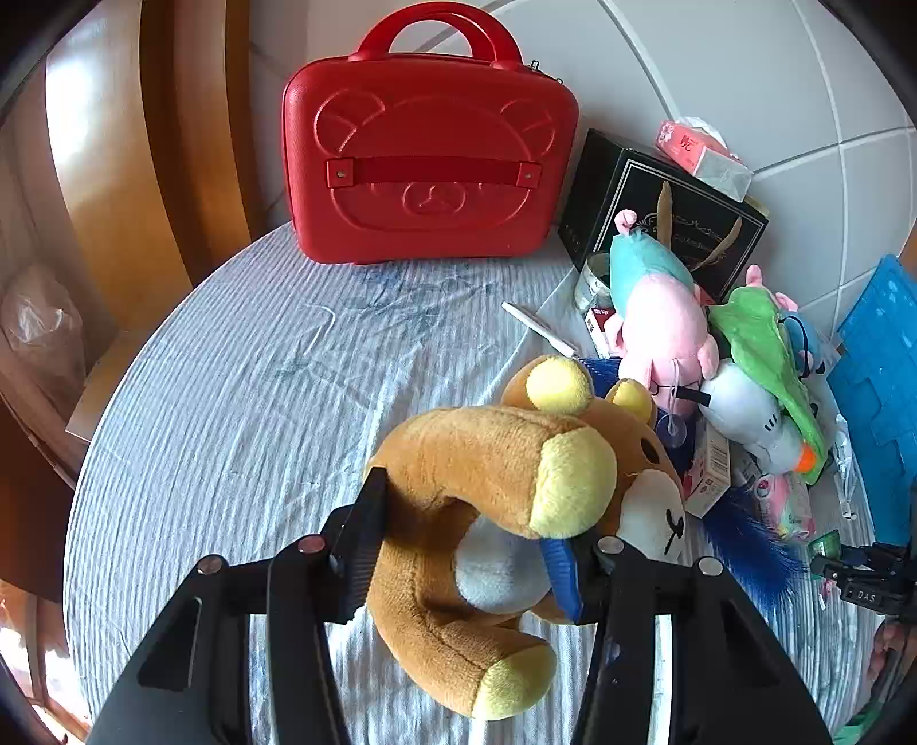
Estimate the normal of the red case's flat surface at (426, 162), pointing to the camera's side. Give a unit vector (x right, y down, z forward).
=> x=0.23, y=0.75, z=-0.62
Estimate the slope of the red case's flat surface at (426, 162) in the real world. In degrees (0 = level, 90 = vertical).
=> 88°
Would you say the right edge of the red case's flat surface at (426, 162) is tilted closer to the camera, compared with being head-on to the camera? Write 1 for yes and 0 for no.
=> 0
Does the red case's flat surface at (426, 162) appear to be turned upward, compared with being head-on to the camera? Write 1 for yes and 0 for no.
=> 0
